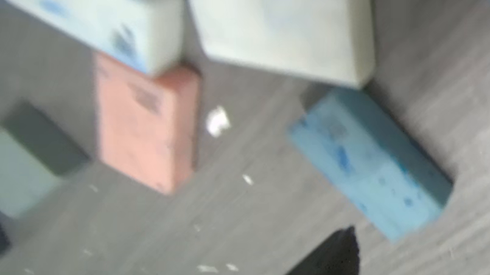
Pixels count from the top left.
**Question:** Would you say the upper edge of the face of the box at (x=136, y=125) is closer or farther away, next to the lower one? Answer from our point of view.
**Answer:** Closer.

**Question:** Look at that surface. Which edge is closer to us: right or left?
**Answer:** The right edge.

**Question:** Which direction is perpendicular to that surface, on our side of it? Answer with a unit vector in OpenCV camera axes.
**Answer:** [-0.63, 0.55, -0.55]

